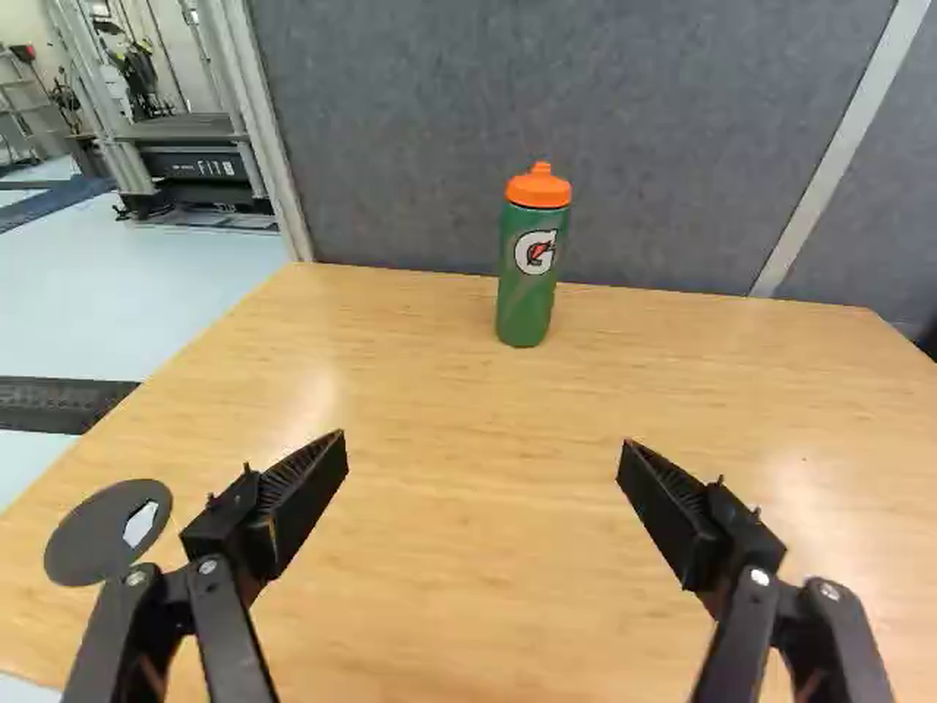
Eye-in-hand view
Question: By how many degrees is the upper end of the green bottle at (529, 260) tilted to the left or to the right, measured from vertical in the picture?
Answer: to the right by 7°

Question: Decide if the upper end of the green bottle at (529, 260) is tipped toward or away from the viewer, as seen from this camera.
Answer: toward the viewer

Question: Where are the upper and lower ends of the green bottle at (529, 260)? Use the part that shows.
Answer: (542, 161) and (518, 347)

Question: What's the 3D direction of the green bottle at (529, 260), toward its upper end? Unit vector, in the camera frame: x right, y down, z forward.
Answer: (0.01, -0.79, -0.61)

